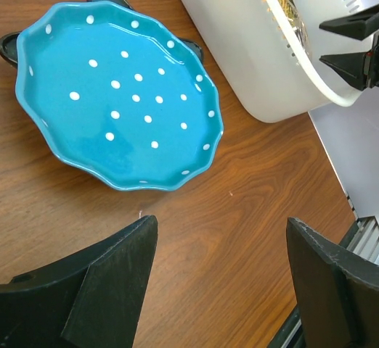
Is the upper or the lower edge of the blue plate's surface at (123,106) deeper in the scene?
Upper
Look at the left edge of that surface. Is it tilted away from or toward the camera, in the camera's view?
Toward
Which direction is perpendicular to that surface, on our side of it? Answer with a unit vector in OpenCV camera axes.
[0.50, -0.25, -0.83]
